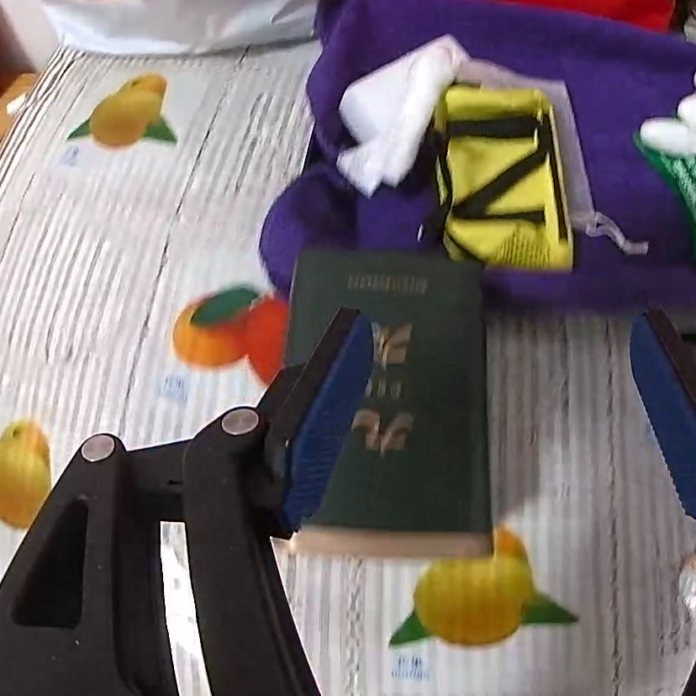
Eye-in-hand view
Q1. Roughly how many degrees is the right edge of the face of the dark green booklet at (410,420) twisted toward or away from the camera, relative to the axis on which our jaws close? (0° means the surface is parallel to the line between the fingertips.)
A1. Away by 11 deg.

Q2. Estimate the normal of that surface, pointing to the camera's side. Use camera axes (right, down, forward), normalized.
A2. (-0.06, -0.26, -0.96)

